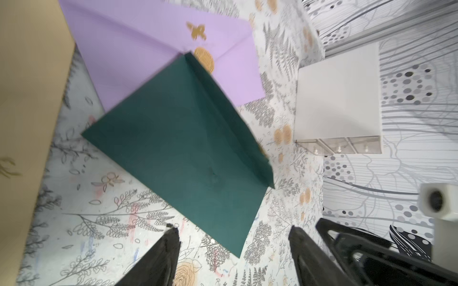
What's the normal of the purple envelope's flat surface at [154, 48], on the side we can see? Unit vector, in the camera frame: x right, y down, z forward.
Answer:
(0.71, -0.02, -0.71)
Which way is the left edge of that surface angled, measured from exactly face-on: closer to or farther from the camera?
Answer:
closer to the camera
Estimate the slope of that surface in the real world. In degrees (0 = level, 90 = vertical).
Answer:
0 degrees
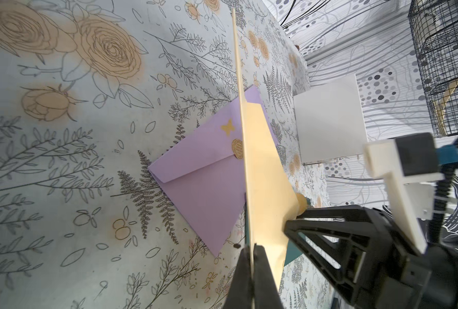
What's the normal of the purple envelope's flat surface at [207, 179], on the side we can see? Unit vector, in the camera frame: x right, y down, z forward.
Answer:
(0.75, -0.15, -0.65)
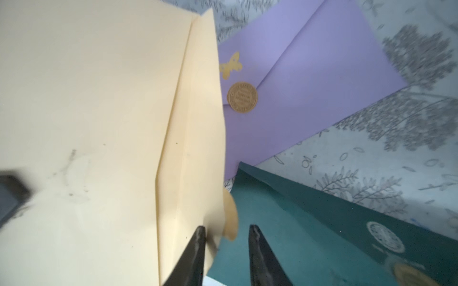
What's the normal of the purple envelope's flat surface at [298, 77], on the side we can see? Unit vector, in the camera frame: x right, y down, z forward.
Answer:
(-0.18, 0.01, -0.98)
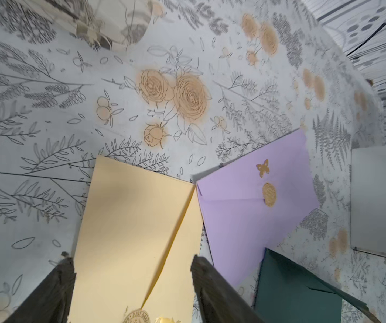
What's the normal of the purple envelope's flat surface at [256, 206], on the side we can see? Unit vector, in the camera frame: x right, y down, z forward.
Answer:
(0.71, -0.06, -0.70)
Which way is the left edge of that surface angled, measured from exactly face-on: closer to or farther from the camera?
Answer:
closer to the camera
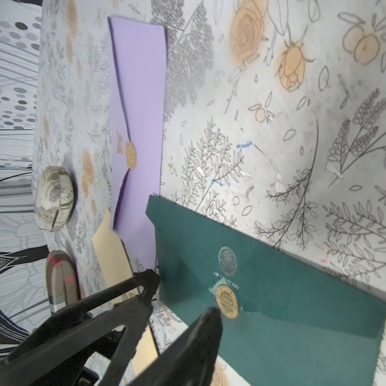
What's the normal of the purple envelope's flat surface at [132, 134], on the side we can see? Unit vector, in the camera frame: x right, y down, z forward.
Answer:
(-0.86, 0.14, -0.49)
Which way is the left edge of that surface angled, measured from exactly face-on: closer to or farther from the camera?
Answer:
farther from the camera
